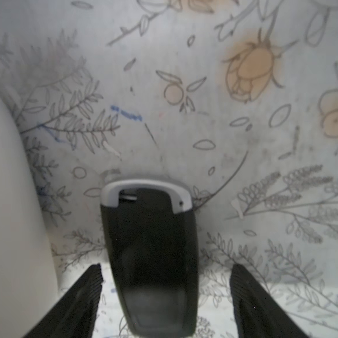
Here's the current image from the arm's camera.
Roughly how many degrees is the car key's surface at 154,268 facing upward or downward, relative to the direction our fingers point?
Up by 14°.
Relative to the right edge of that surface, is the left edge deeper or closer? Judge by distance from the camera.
Deeper.
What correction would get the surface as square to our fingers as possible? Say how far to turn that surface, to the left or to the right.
Turn it right by 7°.
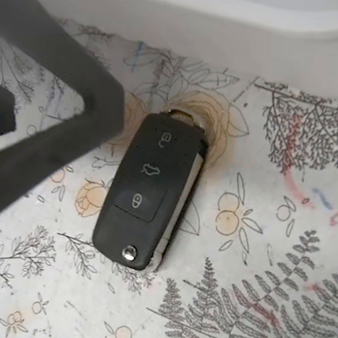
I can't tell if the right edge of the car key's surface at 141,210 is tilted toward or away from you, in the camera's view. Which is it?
Toward.
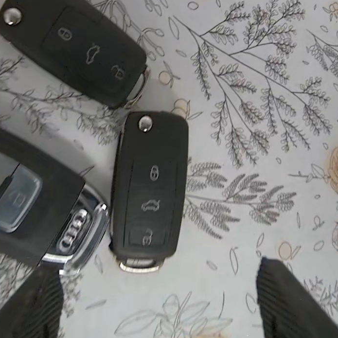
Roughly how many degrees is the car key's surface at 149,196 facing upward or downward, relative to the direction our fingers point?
Up by 31°.
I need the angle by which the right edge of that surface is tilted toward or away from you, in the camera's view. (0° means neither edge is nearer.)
Away by 11°.
